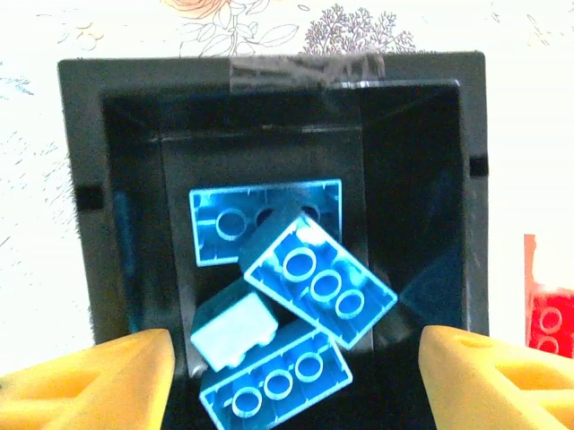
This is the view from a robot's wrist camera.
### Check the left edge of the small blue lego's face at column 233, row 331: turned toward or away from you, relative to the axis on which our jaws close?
Toward.

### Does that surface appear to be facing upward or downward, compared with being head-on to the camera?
Down.

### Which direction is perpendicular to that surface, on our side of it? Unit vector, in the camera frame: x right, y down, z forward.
(0.15, 0.08, -0.99)

